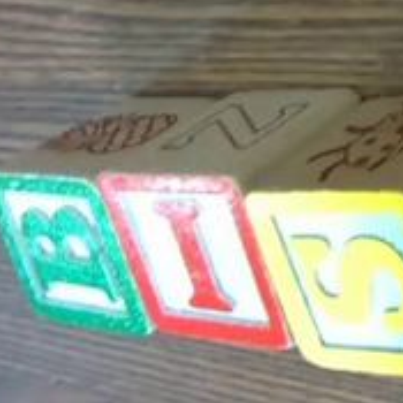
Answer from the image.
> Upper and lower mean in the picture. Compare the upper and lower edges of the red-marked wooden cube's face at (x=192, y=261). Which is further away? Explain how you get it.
Normal (right, down, forward): (-0.65, 0.50, -0.57)
Result: the lower edge
